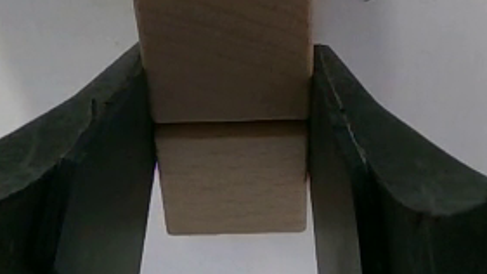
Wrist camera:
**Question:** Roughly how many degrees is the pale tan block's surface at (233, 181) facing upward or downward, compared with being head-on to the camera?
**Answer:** 51° down

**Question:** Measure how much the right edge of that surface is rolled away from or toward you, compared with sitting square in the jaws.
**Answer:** 0°

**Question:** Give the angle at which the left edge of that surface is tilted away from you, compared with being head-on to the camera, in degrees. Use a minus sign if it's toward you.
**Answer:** 3

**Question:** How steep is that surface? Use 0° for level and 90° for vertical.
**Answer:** 3°

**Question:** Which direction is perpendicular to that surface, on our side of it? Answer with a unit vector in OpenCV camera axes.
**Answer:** x=-0.02, y=0.73, z=-0.68

